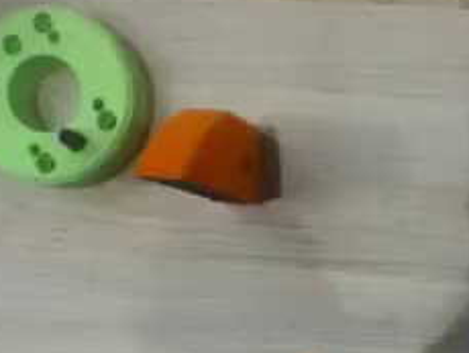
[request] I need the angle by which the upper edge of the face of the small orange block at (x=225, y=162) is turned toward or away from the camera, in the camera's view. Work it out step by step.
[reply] Normal (right, down, forward): [0.93, 0.02, -0.37]
Result: 3 degrees toward
